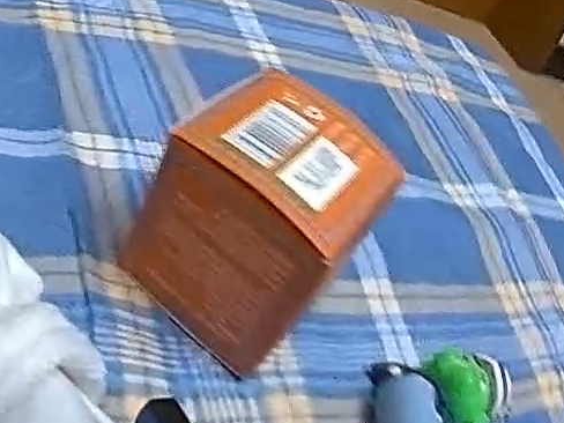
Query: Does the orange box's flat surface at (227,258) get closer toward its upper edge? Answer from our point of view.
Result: yes
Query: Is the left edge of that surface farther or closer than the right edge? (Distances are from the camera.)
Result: farther
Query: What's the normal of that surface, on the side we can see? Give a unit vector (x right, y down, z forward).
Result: [-0.47, 0.44, -0.77]
